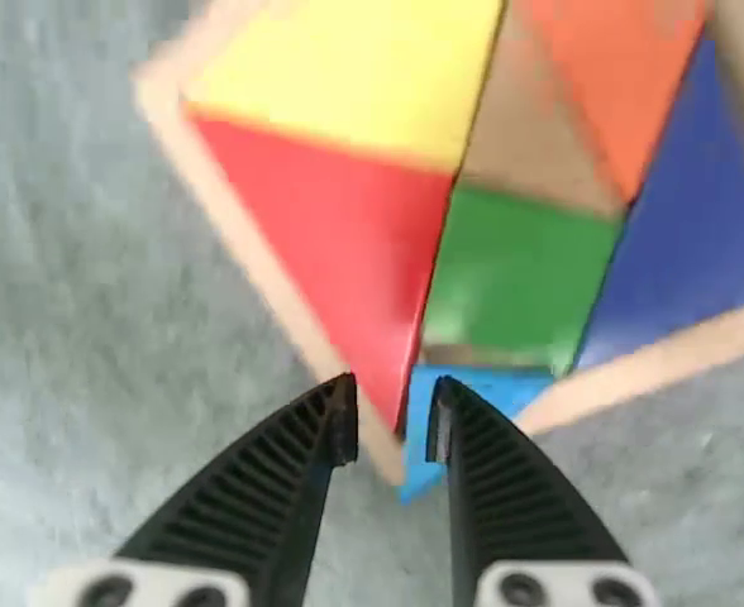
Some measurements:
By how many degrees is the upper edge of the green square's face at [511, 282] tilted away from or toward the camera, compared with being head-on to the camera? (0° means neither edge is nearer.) 20° toward the camera
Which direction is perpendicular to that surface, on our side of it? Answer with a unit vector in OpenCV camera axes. (-0.34, 0.37, -0.86)
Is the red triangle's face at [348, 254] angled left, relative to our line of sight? yes
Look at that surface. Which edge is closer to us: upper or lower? the upper edge
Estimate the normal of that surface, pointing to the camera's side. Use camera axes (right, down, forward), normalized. (-0.40, 0.34, -0.85)
